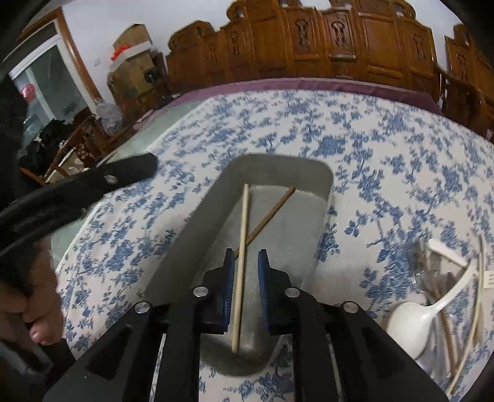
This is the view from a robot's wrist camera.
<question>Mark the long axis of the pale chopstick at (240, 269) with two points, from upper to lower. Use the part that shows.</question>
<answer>(246, 183) and (235, 353)</answer>
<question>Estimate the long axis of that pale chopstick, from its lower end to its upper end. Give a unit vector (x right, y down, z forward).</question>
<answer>[0.05, -0.79, 0.61]</answer>
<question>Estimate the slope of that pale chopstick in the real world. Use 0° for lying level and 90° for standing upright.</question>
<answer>3 degrees.</answer>
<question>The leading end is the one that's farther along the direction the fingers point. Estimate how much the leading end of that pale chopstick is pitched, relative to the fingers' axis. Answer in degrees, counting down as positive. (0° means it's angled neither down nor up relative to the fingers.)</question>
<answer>-40</answer>
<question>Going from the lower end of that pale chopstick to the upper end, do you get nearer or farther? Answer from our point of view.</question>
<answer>Farther.</answer>
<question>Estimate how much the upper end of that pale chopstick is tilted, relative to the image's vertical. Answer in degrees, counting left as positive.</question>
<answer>-4</answer>
